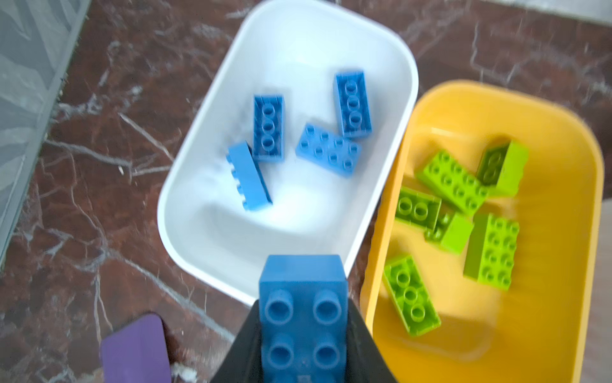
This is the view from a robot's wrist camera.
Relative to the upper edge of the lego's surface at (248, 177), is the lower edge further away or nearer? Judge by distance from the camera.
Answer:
nearer
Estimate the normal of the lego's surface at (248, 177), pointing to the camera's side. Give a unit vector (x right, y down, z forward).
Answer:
[-0.01, -0.09, -1.00]
